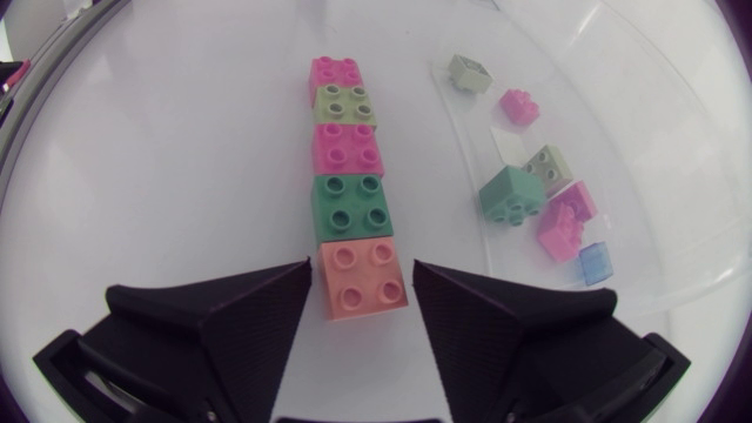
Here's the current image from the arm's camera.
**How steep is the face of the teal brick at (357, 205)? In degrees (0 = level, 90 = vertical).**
4°

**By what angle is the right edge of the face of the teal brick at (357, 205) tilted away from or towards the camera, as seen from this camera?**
11° away from the camera

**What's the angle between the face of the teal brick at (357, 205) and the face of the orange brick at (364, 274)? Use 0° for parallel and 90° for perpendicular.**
0°

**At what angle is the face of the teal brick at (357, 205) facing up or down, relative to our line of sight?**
26° up

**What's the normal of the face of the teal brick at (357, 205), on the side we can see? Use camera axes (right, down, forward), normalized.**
x=0.24, y=-0.41, z=-0.88

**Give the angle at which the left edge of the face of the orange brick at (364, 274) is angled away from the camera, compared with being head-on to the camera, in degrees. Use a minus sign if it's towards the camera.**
-12

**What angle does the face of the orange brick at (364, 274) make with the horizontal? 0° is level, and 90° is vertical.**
4°

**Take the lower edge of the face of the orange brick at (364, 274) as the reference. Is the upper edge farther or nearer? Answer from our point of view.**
farther

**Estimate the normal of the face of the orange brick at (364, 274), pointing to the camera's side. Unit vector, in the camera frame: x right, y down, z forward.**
x=0.25, y=-0.41, z=-0.88

